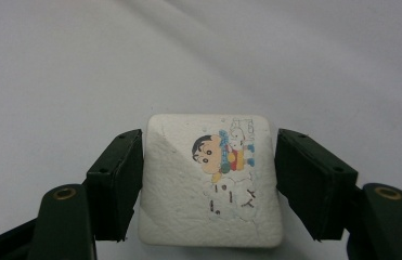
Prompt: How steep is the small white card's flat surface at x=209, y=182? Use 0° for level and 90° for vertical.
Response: 4°

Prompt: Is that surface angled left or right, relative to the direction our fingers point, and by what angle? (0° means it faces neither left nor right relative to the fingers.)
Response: Left by 3°

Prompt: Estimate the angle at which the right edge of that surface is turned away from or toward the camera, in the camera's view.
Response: Away by 3°

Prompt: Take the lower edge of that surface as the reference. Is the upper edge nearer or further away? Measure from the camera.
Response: Further away

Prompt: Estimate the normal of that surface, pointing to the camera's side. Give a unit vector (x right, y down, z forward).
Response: x=0.01, y=-0.39, z=-0.92

